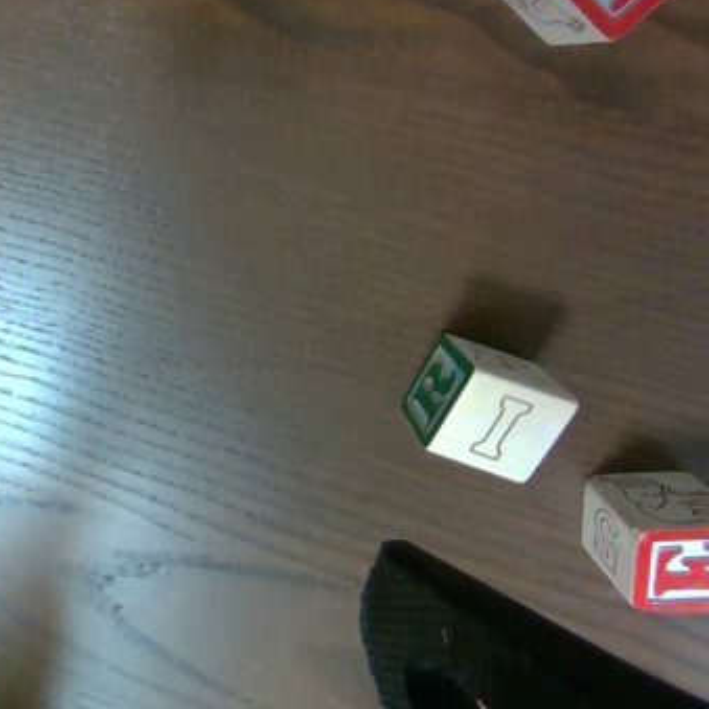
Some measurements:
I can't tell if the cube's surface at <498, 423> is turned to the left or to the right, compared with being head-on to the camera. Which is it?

right

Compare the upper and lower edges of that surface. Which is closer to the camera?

the upper edge

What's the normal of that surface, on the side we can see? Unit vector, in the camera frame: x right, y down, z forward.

x=0.17, y=0.40, z=-0.90

